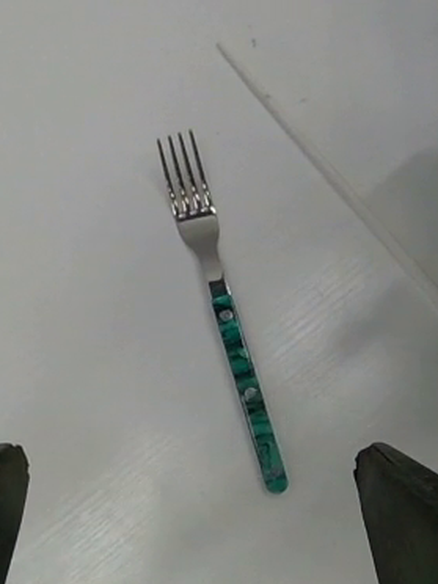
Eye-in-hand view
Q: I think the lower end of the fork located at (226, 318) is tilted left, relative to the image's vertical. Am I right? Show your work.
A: Ends: lower (279, 492); upper (170, 135)
Result: no
